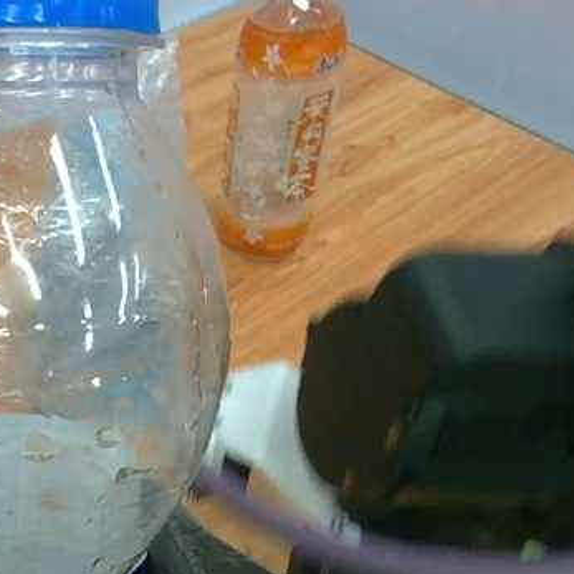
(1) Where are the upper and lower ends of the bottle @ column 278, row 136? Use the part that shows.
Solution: column 296, row 0 and column 262, row 258
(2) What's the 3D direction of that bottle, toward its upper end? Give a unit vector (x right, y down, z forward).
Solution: [0.11, -0.74, -0.67]
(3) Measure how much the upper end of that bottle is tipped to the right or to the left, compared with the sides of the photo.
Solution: 8° to the right
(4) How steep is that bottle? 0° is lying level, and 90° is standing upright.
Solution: 85°
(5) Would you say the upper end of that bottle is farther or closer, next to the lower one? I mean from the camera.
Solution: Closer
